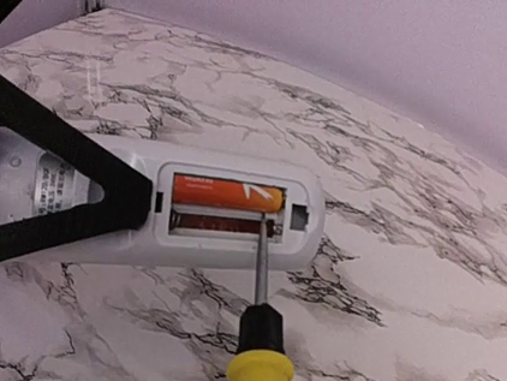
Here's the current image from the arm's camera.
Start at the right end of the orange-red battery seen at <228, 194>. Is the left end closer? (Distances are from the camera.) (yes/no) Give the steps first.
Ends: left <172, 188>; right <283, 202>
Axis, right to left (right, down, forward): [-0.89, -0.13, -0.43]
Result: yes
